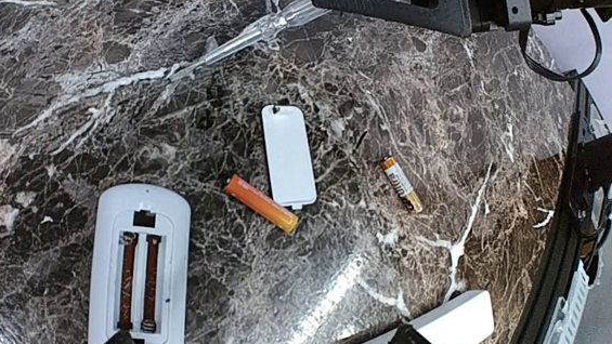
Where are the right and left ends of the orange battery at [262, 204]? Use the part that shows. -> [296, 226] and [229, 182]
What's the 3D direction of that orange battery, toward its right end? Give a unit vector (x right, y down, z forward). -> (0.79, 0.56, 0.24)
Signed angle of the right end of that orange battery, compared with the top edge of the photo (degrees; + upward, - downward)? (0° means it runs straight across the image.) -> -34
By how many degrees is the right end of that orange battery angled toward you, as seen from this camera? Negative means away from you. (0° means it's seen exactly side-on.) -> -12
